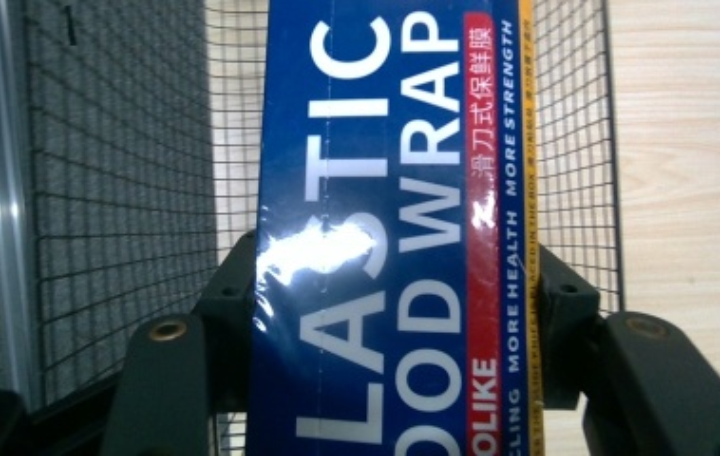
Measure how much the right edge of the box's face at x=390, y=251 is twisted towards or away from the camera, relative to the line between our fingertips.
Towards the camera by 6°.
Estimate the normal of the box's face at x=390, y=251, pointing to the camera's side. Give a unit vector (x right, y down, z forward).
[-0.07, -0.11, -0.99]
